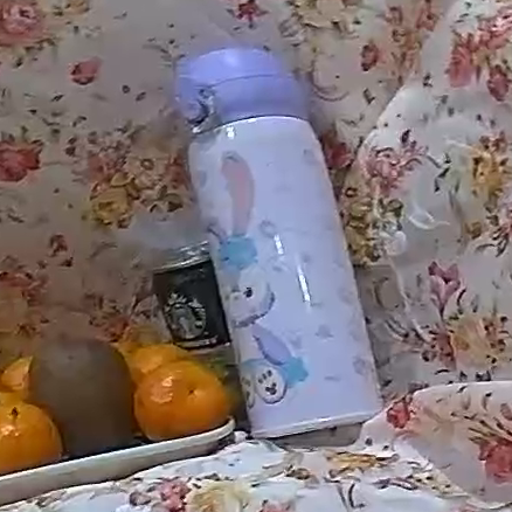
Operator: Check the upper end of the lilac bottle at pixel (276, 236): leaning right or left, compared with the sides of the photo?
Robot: left
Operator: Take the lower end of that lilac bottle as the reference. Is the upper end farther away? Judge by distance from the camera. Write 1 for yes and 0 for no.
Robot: 1
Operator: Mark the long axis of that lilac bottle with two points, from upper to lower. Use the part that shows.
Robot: (231, 46) and (313, 431)
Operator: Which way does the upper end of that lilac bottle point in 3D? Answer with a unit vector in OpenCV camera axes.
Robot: x=-0.18, y=-0.97, z=0.19
